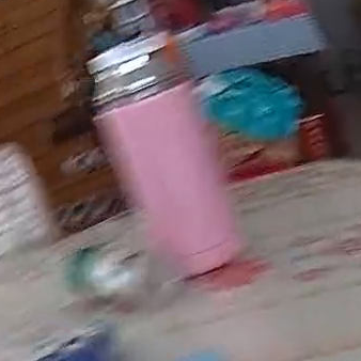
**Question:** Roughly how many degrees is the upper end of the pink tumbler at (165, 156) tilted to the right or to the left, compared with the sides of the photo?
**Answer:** left by 19 degrees

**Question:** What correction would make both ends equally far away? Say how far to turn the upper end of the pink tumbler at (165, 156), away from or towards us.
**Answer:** turn it away from us by 8 degrees

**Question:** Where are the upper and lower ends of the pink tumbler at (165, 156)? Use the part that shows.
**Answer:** (125, 42) and (206, 272)

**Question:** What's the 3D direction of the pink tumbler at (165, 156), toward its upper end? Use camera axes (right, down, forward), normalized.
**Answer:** (-0.33, -0.93, -0.17)

